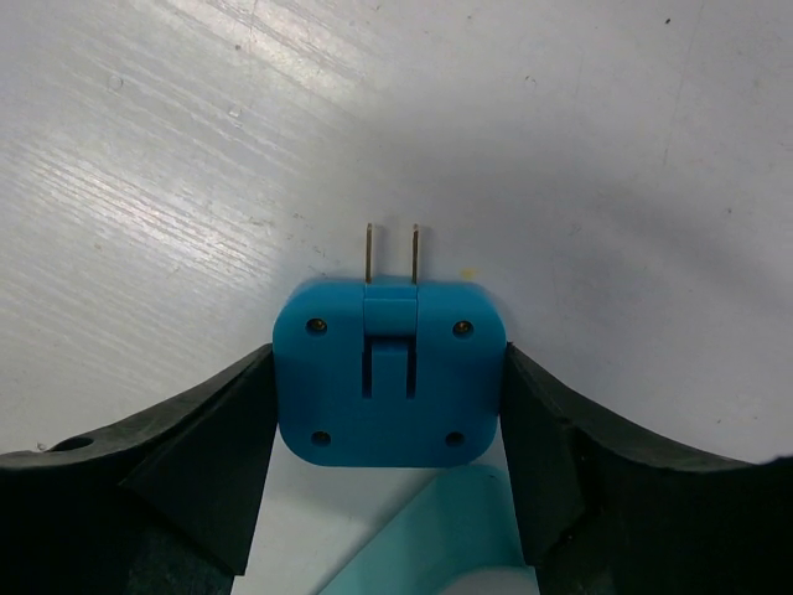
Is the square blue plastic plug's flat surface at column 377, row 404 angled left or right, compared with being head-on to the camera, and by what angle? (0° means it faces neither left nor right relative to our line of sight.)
left by 2°
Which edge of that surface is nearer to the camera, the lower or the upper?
upper
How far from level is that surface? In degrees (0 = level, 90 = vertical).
1°
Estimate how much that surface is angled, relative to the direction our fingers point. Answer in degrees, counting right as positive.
2
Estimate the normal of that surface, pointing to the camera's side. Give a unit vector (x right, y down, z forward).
[0.00, 0.35, -0.94]
